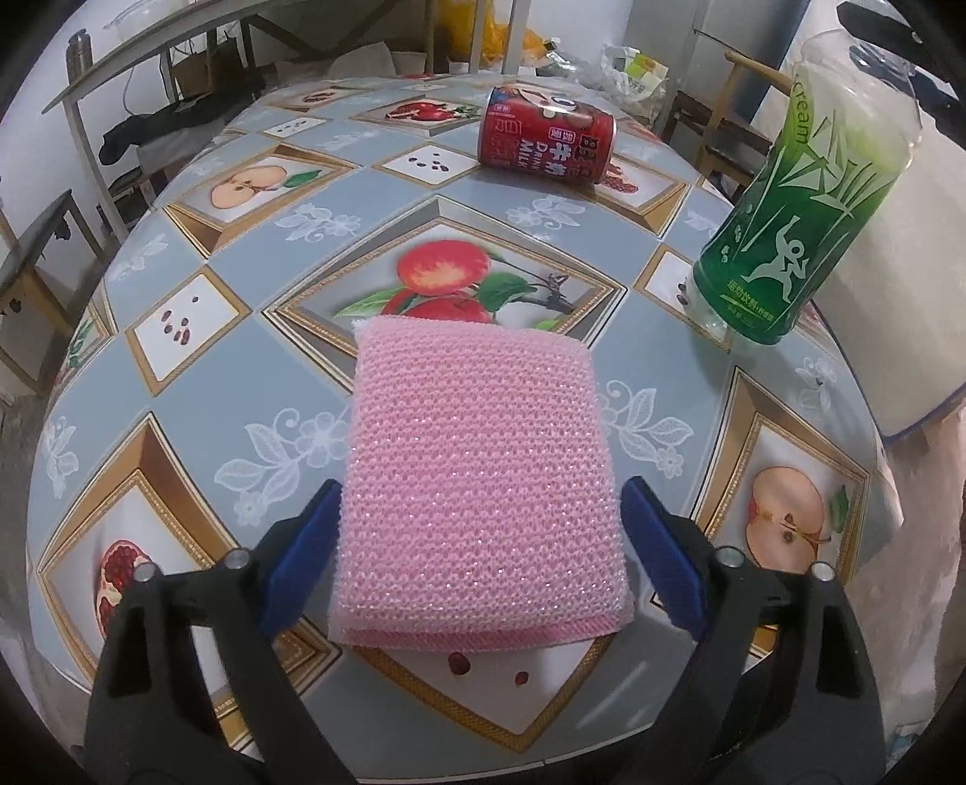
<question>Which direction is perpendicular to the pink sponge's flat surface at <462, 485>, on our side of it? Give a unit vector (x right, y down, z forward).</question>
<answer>x=0.12, y=-0.49, z=-0.86</answer>
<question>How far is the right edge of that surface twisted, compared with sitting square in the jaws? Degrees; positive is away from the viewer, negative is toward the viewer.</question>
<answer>7</answer>
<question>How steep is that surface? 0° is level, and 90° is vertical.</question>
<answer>1°</answer>
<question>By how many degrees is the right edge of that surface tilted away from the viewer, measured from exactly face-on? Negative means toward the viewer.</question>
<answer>4</answer>
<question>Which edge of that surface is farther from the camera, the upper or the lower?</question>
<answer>the upper edge</answer>
